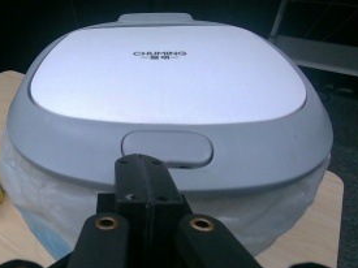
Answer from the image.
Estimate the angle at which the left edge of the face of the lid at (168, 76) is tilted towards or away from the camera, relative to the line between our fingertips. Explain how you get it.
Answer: Normal (right, down, forward): x=0.12, y=-0.76, z=-0.64
Line between the fingertips: x=0.97, y=0.01, z=0.25
Result: 3 deg away
